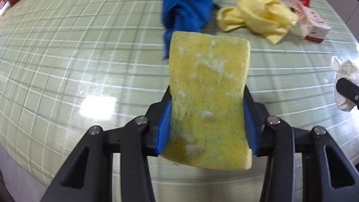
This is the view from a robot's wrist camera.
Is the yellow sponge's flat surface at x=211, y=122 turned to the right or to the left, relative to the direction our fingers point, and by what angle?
2° to the left

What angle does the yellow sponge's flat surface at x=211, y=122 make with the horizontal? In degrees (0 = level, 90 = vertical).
21°

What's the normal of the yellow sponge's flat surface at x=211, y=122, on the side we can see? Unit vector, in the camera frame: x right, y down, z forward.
(-0.18, -0.04, -0.98)

